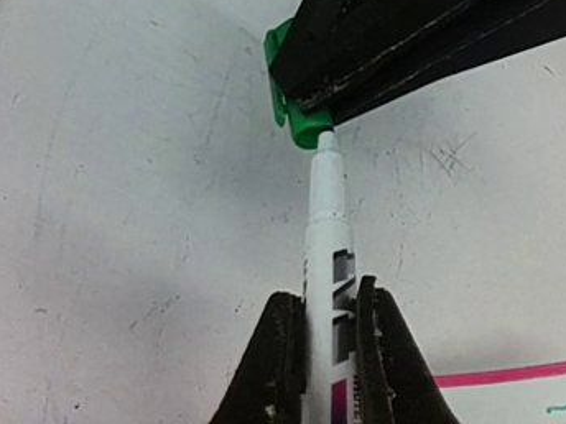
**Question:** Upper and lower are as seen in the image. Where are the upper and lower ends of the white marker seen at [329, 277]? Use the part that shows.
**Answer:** [327, 132] and [331, 423]

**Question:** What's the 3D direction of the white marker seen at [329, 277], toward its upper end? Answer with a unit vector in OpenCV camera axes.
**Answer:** [0.05, -0.73, 0.68]

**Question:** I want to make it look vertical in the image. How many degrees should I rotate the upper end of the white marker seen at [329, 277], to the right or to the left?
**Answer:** Turn it right by 1°.

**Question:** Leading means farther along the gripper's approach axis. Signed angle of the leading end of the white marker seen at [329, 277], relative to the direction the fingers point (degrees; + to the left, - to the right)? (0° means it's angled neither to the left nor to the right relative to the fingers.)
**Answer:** 0

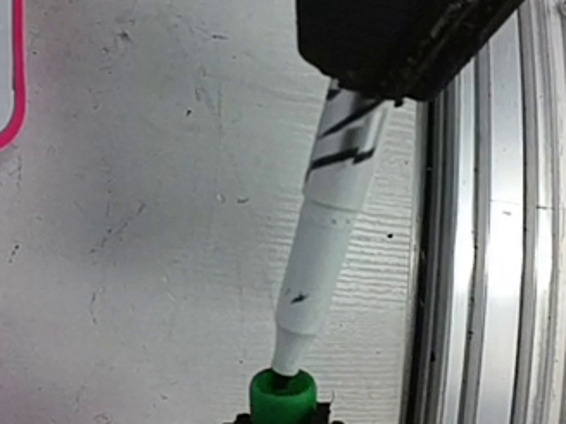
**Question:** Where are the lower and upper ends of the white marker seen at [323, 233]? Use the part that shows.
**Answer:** [283, 375] and [359, 90]

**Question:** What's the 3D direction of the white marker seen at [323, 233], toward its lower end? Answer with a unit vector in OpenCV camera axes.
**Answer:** [-0.24, 0.94, 0.23]

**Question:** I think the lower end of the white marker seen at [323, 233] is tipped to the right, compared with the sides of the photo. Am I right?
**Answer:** No.

